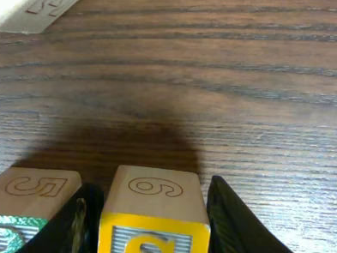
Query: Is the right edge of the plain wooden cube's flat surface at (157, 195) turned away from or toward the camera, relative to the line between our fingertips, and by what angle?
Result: Away by 3 degrees
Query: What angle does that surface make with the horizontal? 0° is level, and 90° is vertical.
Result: 87 degrees
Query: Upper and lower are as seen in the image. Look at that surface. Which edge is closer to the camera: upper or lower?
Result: Lower
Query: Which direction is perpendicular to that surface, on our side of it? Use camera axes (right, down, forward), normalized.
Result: (0.09, -0.94, -0.33)
